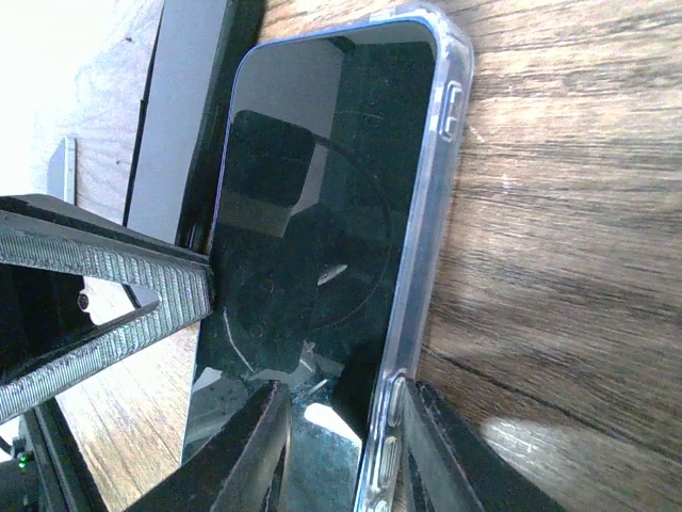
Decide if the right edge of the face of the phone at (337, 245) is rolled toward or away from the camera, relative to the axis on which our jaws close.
toward
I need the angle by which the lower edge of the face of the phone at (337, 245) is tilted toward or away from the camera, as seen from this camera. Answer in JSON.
{"direction": "toward", "degrees": 4}
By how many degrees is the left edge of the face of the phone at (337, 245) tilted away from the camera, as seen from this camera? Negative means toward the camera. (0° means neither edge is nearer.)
40
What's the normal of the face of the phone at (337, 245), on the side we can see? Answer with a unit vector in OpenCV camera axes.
x=-0.63, y=-0.03, z=-0.78
